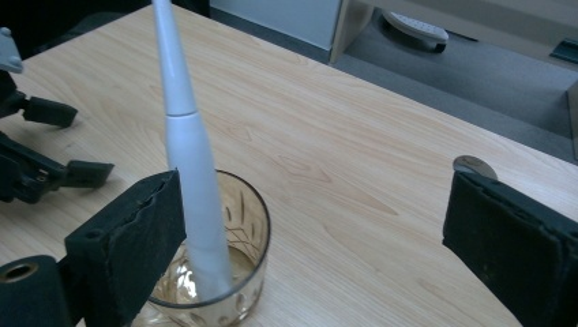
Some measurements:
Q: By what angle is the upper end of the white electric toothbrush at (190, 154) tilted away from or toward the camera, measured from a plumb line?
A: Away by 32°
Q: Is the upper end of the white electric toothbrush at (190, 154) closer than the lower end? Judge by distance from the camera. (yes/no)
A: Yes
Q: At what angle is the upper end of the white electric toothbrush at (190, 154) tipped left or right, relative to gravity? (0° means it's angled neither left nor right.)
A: Right by 4°
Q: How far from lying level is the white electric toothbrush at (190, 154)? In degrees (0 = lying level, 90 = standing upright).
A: 58°
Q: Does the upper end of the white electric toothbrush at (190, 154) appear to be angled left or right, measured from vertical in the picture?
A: Left
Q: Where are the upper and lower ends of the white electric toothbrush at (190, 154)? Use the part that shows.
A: (161, 0) and (219, 296)
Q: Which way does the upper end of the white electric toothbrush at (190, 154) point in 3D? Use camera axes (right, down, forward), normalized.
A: x=-0.07, y=-0.93, z=-0.36
